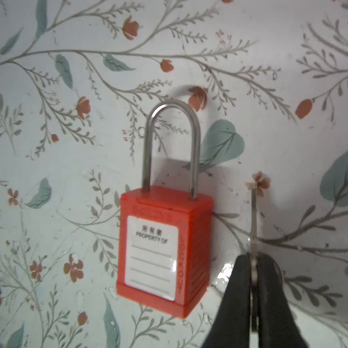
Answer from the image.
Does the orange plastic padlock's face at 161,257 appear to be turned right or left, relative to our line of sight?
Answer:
Left
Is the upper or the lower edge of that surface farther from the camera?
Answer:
The lower edge
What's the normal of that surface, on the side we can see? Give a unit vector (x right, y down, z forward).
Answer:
[-0.59, 0.15, -0.79]
